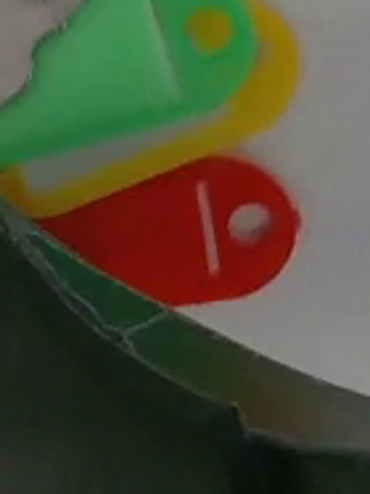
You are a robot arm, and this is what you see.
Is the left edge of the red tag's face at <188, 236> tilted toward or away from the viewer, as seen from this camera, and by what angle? Toward the viewer by 11°
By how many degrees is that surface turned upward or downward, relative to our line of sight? Downward by 17°
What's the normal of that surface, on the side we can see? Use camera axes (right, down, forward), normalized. [0.18, 0.30, -0.94]
